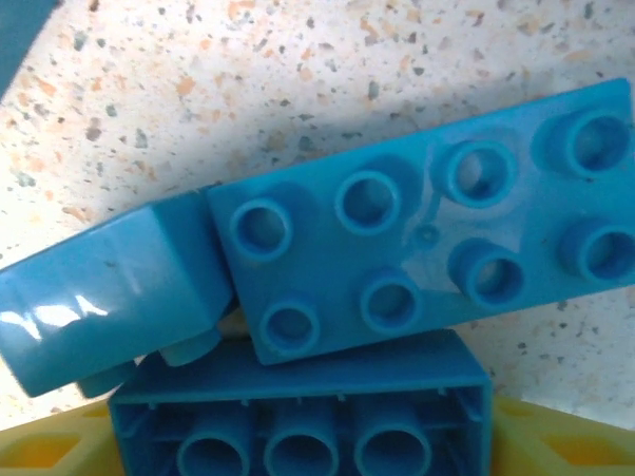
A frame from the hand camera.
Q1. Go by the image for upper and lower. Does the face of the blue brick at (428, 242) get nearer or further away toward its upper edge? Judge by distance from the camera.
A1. nearer

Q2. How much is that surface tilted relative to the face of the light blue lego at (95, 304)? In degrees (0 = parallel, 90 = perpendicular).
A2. 1°

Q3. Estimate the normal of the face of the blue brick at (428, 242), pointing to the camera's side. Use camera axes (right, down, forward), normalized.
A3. [-0.02, 0.19, -0.98]

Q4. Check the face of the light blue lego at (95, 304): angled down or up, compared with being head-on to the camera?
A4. down

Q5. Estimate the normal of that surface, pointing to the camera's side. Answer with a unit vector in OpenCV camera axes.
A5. [0.00, 0.20, -0.98]

